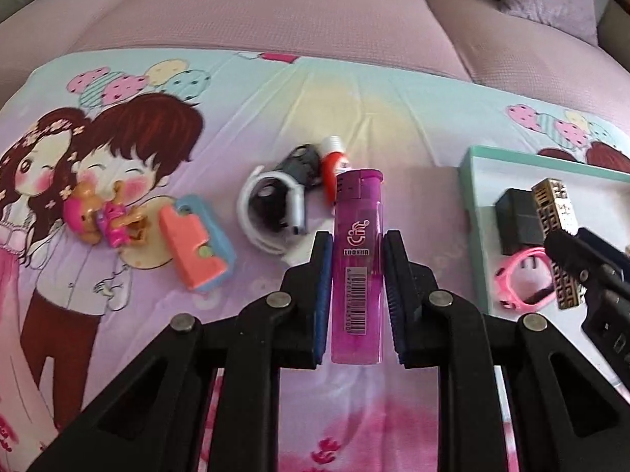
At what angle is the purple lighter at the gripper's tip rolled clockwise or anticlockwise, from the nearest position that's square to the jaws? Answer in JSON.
{"direction": "clockwise", "degrees": 1}
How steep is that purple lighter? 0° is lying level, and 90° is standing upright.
17°
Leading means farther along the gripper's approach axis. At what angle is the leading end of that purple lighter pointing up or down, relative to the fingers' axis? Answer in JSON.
{"direction": "up", "degrees": 50}
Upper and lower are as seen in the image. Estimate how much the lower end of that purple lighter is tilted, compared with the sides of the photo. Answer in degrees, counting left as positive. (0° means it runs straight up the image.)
1
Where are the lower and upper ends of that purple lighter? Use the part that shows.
(354,364) and (358,169)
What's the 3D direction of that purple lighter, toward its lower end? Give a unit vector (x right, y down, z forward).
[-0.06, 0.98, -0.18]
